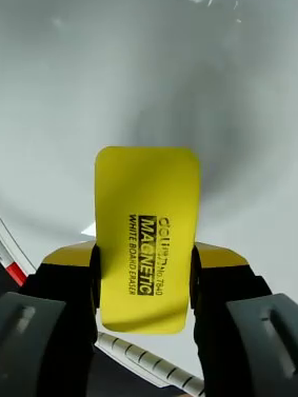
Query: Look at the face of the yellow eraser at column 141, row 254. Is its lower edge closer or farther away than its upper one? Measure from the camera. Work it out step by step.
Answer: Normal (right, down, forward): x=-0.03, y=0.19, z=-0.98
Result: farther away
